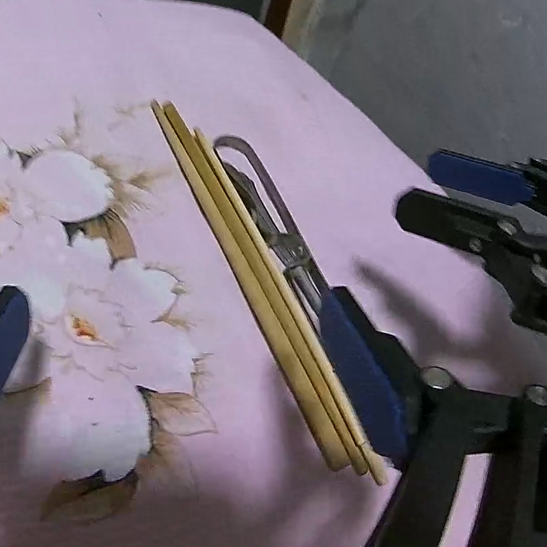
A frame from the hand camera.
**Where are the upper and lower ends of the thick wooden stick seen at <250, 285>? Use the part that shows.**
<152, 101> and <342, 468>

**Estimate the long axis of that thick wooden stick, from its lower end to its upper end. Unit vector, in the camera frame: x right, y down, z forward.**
(-0.46, -0.80, 0.39)

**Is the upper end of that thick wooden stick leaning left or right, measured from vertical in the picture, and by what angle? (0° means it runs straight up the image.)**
Left by 27 degrees.

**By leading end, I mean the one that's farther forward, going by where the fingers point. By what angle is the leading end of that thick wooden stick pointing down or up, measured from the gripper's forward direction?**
Up by 30 degrees.

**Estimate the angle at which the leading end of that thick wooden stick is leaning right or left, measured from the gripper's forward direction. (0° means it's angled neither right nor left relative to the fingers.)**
Left by 21 degrees.

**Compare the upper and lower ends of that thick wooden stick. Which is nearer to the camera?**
Lower.

